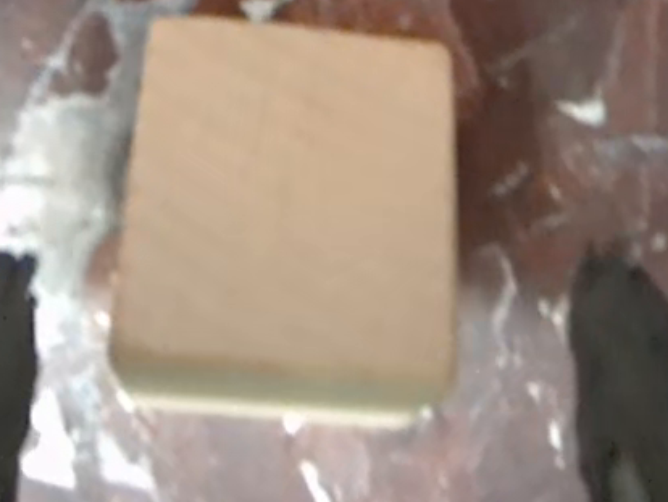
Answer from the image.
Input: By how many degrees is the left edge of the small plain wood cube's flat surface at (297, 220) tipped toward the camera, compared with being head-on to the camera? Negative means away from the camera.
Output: 4
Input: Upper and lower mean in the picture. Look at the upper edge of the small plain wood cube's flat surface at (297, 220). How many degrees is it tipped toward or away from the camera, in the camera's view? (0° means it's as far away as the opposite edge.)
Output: Away from the camera by 5°
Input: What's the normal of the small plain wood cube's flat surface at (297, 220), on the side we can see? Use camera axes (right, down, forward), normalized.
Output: [0.09, -0.06, -0.99]
